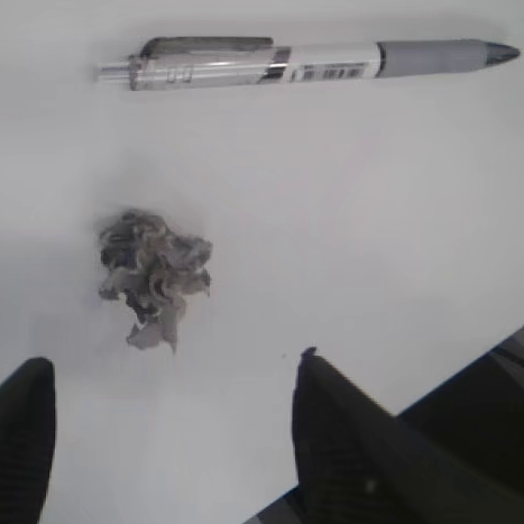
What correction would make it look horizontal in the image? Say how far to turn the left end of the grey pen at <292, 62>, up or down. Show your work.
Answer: Ends: left <98, 65>; right <518, 58>
Result: Turn it up by 1 degree.
